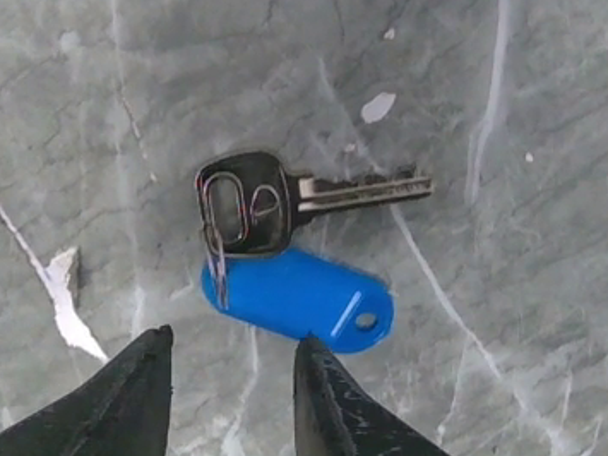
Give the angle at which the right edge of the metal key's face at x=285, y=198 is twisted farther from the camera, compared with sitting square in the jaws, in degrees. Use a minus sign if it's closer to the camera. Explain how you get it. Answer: Normal (right, down, forward): x=0.17, y=0.30, z=-0.94
Line between the fingertips: x=1.00, y=0.01, z=0.05
Result: 7
